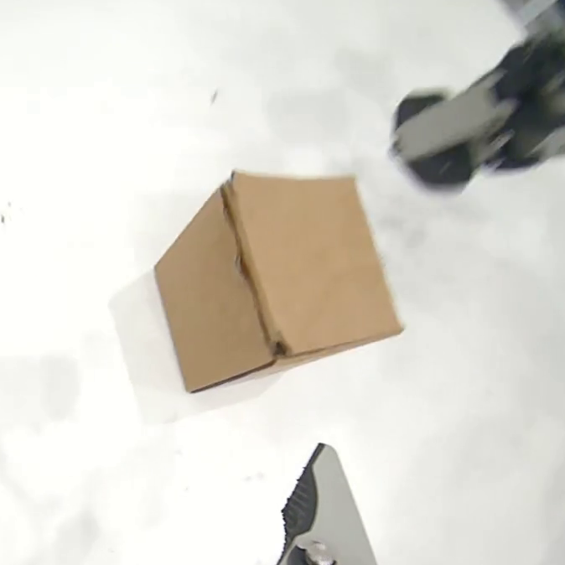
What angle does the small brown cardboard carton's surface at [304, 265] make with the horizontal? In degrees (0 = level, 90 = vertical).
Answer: 4°
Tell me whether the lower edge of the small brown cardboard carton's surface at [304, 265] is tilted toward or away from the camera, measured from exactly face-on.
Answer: toward
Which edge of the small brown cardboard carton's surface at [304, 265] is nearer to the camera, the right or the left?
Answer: left
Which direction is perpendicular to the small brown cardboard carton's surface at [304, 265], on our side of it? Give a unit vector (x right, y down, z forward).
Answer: (0.61, -0.41, -0.68)
